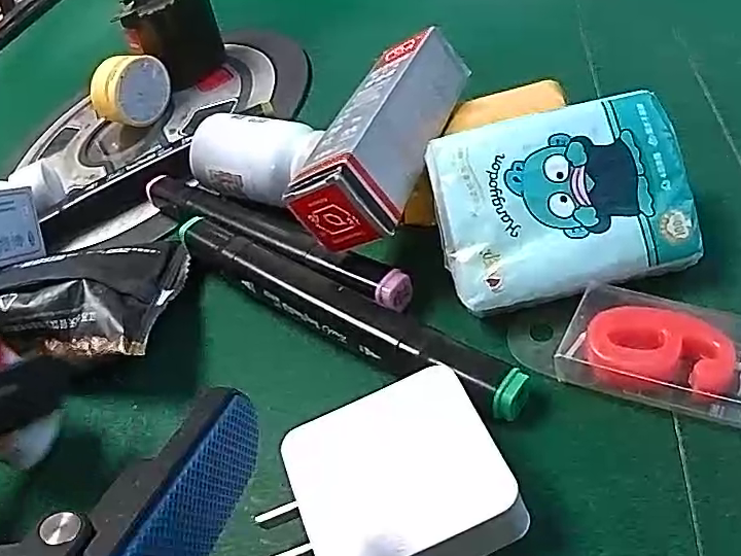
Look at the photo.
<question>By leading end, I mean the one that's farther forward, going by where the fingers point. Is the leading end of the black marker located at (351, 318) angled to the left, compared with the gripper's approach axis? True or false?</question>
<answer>True</answer>
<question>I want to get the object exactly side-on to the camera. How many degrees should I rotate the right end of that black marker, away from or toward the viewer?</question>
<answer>Turn it away from the viewer by 38 degrees</answer>
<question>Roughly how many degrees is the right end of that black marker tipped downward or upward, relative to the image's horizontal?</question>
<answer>Downward by 26 degrees</answer>
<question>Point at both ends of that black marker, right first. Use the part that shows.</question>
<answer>(528, 397) and (179, 229)</answer>
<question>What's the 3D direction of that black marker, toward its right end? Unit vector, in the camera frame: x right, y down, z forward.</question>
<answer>(0.76, 0.32, -0.56)</answer>
